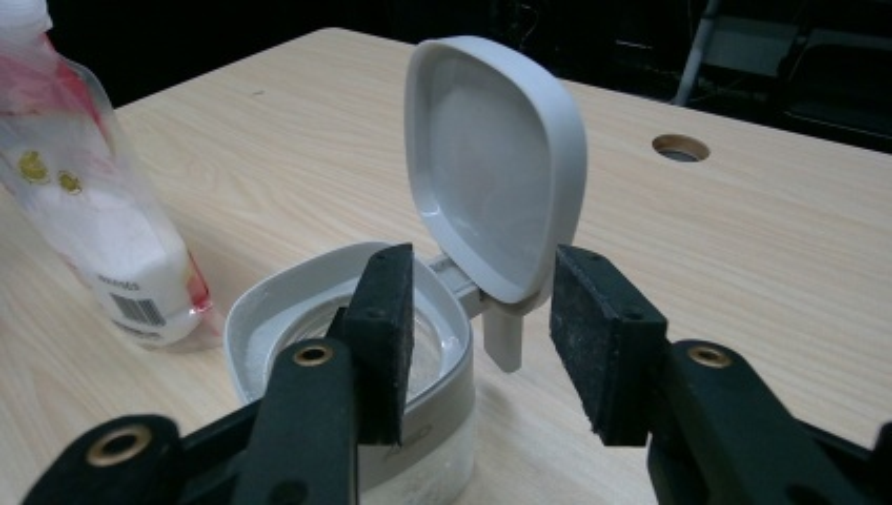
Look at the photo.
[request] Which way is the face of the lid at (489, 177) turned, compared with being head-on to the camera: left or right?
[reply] left
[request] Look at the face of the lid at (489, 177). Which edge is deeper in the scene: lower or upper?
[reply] lower
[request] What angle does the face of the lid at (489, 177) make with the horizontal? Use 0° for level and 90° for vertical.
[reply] 85°
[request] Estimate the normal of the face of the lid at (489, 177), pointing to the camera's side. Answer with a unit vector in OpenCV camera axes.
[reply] x=-0.81, y=0.37, z=-0.46
